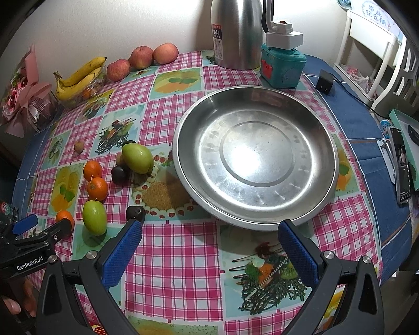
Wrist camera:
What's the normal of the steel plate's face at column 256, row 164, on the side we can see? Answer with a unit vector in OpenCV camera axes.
x=-0.09, y=-0.46, z=-0.88

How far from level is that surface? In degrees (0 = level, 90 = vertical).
0°

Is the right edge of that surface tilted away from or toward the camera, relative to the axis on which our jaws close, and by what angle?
toward by 6°

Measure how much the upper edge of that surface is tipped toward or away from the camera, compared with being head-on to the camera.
away by 29°

